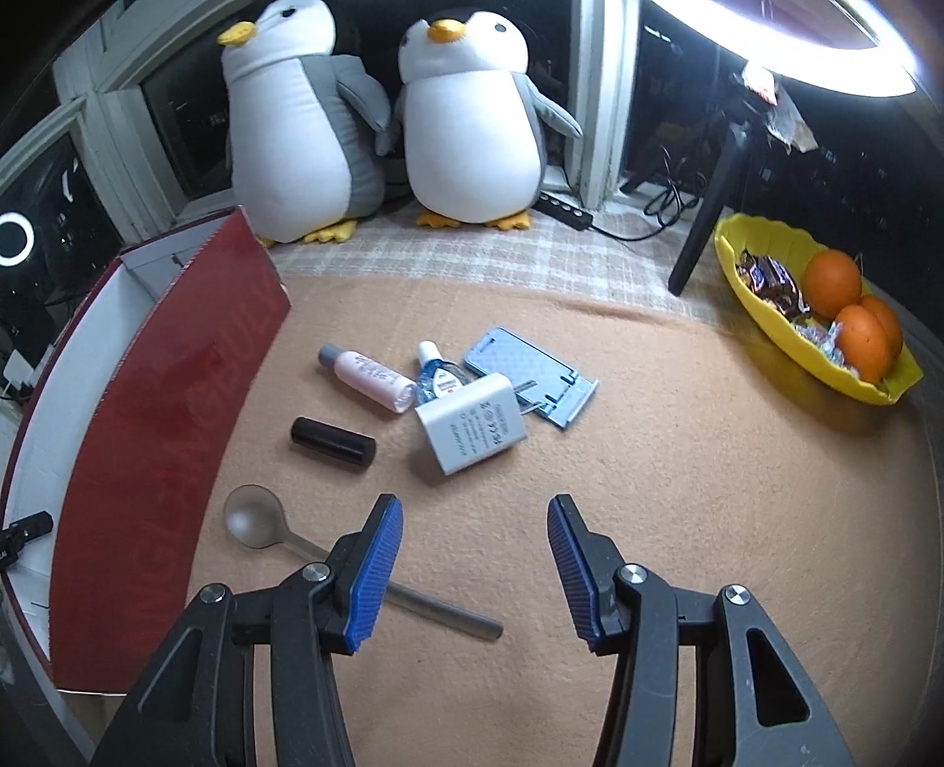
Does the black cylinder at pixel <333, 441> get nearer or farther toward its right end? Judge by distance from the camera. Nearer.
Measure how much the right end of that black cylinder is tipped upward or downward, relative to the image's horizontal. Downward by 20°.
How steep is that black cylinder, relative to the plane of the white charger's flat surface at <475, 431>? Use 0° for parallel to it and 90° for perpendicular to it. 29°.
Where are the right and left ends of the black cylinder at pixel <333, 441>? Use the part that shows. <374, 456> and <292, 426>
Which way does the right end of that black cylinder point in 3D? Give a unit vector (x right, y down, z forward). [0.95, 0.24, -0.18]
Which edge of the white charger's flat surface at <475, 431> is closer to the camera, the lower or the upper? The upper edge.
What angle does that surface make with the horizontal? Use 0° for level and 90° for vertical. 49°.
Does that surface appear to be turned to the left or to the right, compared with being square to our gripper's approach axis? To the right.
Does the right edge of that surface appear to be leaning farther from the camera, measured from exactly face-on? Yes.
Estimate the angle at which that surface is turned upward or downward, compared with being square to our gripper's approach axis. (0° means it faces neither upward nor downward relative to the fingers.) 0°.
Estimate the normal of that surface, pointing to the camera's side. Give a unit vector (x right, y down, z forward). [0.29, 0.19, -0.94]
